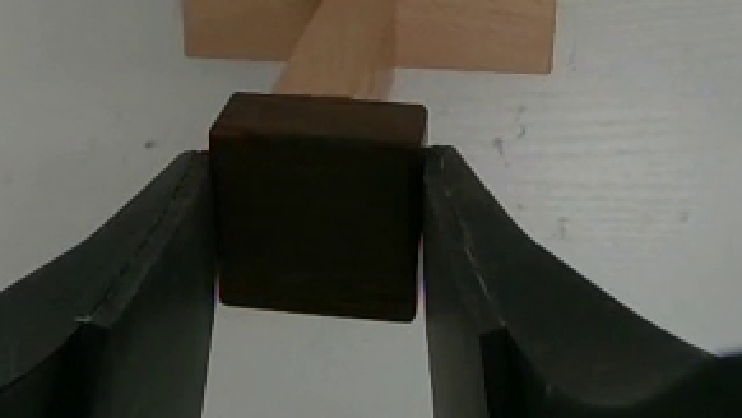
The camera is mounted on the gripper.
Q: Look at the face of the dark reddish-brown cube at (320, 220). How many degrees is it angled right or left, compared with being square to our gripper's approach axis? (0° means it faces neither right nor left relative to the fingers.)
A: 6 deg left
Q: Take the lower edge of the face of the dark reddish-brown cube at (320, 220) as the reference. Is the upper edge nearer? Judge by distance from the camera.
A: Yes
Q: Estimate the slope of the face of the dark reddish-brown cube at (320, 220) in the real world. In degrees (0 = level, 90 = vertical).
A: 2 deg
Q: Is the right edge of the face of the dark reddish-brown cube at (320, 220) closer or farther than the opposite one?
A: Closer
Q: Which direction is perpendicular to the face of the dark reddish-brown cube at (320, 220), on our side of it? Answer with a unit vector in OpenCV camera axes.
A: [-0.08, 0.49, -0.87]
